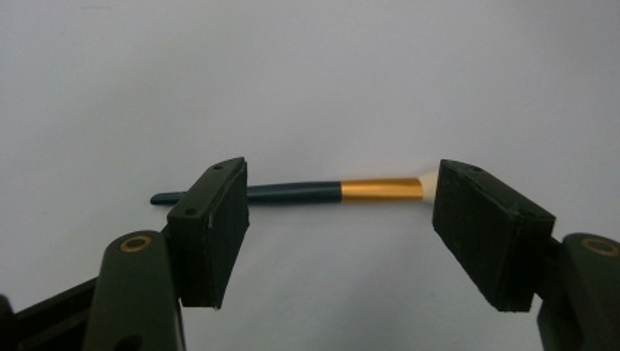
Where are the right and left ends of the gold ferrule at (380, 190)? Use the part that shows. (421, 188) and (341, 192)
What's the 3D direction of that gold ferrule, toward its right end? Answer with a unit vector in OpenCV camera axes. x=1.00, y=-0.04, z=0.03
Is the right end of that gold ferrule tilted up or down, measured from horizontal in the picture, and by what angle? Up by 2 degrees.
